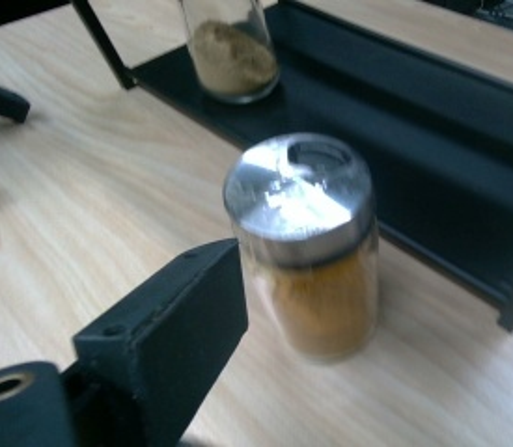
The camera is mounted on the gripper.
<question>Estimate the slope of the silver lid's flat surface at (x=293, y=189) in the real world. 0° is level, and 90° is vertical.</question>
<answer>6 deg.</answer>
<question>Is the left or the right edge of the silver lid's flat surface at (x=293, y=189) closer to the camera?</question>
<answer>Right.</answer>
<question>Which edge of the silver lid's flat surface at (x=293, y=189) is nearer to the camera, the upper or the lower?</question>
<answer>Lower.</answer>
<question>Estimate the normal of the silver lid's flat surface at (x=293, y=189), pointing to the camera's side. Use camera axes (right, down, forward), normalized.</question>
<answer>(-0.26, -0.58, -0.77)</answer>
